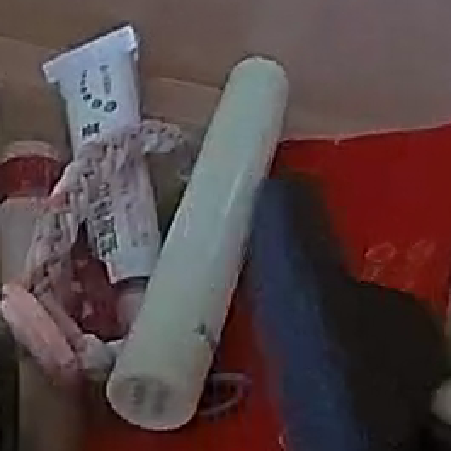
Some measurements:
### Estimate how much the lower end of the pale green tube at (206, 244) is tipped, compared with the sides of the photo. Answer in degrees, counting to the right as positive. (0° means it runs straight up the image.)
-18

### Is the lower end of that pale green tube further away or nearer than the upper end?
nearer

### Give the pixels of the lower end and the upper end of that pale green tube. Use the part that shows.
(144, 428) and (264, 58)

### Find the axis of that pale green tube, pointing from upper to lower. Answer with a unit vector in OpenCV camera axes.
x=-0.18, y=0.62, z=-0.77

